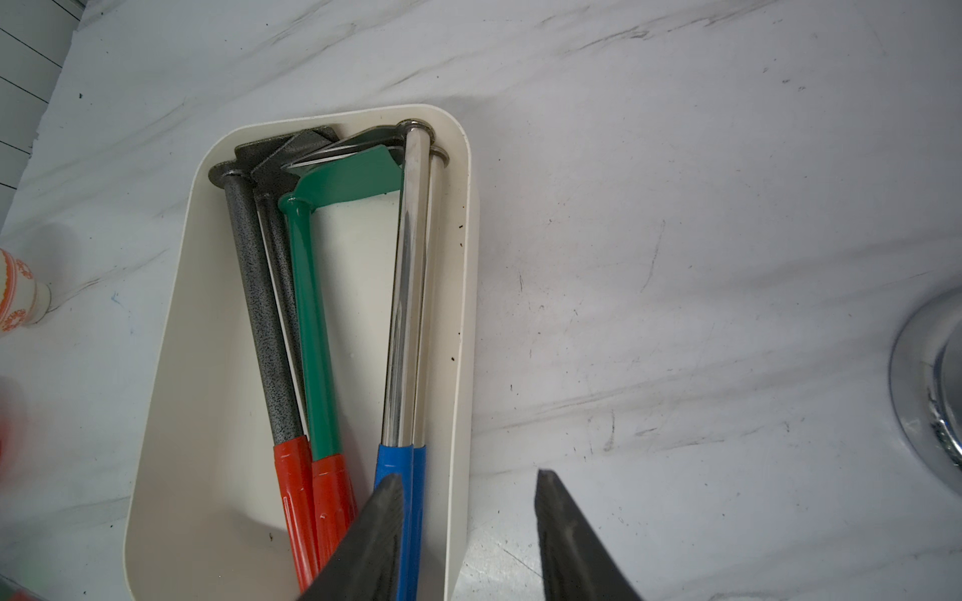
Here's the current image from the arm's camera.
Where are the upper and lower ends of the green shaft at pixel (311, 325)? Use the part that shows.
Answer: (294, 194) and (329, 456)
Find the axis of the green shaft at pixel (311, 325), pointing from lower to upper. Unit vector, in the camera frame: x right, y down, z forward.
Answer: x=-0.28, y=-0.92, z=0.28
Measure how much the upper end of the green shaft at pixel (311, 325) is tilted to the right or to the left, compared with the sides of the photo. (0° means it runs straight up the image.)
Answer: left by 8°
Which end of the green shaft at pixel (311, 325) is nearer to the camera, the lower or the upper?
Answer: lower
